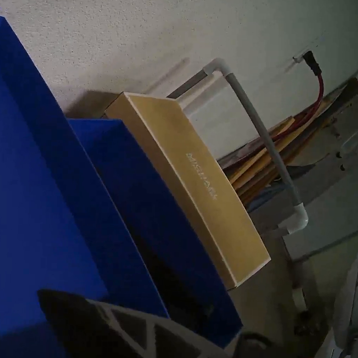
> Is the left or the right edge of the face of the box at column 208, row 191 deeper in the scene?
the right edge
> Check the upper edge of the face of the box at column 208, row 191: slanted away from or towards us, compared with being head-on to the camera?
away from us
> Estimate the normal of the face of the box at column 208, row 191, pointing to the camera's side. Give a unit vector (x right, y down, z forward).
[0.76, -0.51, -0.41]
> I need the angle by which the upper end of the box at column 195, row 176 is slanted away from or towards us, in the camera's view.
7° away from us
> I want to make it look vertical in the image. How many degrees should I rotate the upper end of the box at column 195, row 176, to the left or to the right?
turn it 32° to the right
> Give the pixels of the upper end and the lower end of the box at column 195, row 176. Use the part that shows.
column 132, row 86 and column 252, row 278
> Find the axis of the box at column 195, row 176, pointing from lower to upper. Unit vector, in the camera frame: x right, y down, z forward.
[-0.51, -0.85, 0.13]
